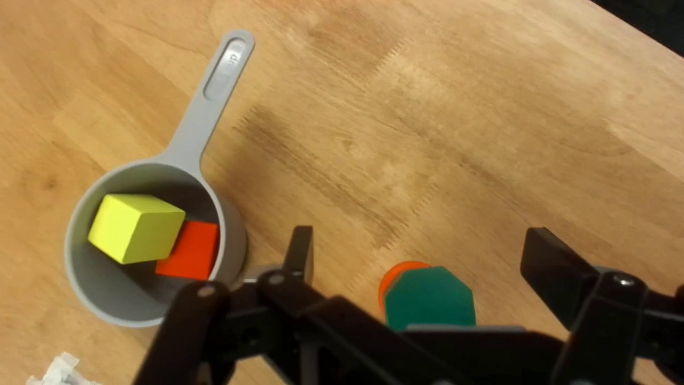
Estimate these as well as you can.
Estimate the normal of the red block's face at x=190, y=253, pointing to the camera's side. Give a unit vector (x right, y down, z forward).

x=-0.04, y=-0.19, z=-0.98

